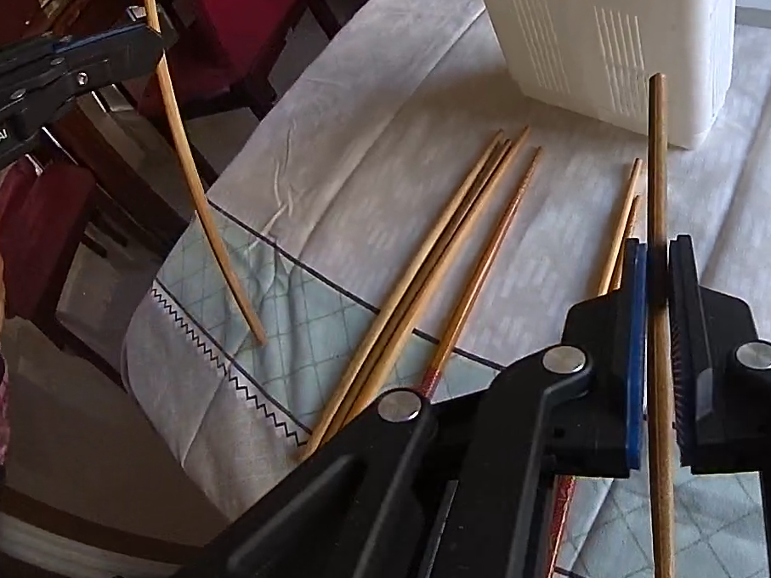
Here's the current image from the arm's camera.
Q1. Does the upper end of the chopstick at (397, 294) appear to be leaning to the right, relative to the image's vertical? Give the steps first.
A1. Ends: upper (502, 133); lower (306, 457)
Result: yep

